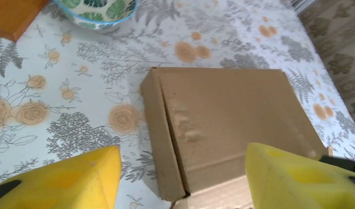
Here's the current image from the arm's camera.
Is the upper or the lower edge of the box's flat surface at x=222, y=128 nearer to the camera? lower
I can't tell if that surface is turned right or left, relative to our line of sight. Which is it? right
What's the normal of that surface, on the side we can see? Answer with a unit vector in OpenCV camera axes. x=0.42, y=-0.37, z=-0.83
